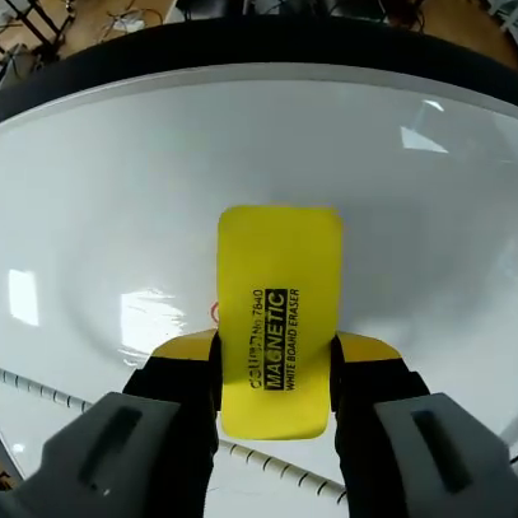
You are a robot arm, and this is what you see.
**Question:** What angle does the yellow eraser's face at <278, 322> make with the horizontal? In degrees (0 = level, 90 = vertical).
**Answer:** 3 degrees

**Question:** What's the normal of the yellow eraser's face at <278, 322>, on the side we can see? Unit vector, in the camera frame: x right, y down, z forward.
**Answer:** x=-0.04, y=0.05, z=-1.00

